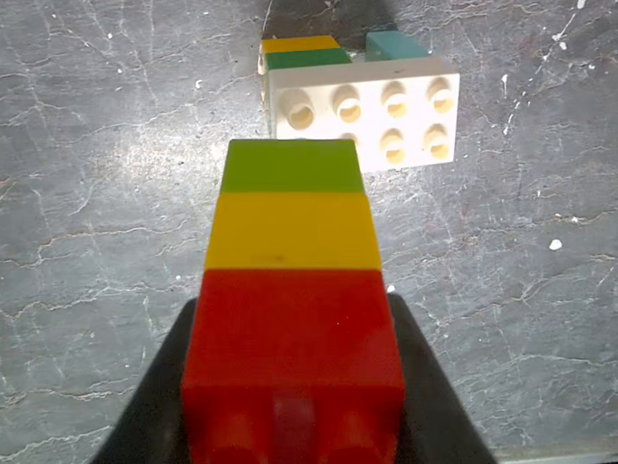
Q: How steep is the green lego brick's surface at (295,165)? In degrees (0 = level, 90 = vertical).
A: 79 degrees
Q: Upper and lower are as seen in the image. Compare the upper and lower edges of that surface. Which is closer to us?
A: lower
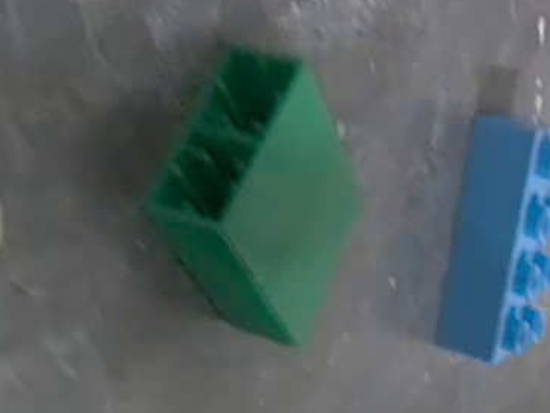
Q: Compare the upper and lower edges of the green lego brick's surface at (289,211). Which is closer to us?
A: upper
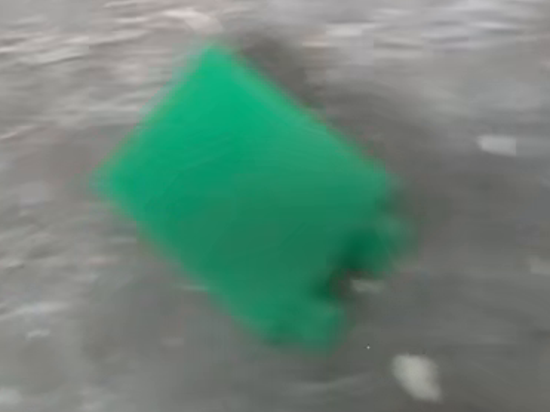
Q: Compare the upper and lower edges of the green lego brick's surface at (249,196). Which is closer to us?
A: lower
